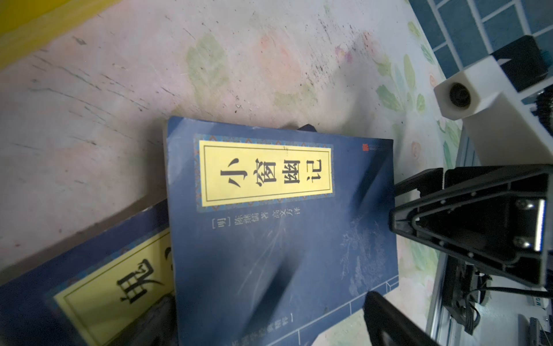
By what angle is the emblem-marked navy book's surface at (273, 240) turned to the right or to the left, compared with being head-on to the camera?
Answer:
33 degrees to the right
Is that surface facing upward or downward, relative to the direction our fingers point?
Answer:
Upward
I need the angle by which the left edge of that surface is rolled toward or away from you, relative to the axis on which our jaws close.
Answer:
31 degrees toward me
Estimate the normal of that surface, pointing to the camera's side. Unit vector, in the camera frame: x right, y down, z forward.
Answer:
x=0.56, y=-0.13, z=-0.82
